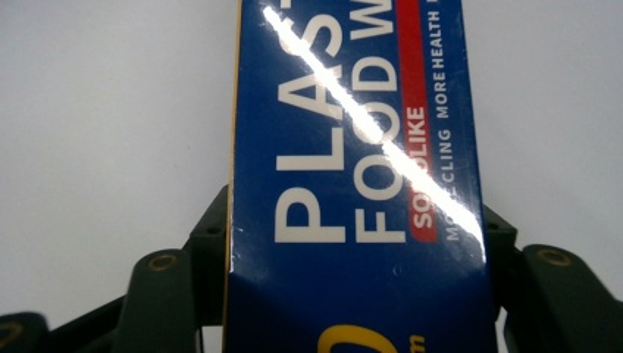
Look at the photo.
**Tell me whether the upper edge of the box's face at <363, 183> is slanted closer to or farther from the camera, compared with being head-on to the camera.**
Farther.

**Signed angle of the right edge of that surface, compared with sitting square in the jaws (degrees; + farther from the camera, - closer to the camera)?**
-5

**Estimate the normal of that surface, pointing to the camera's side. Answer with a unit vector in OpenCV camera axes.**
[-0.08, -0.22, -0.97]

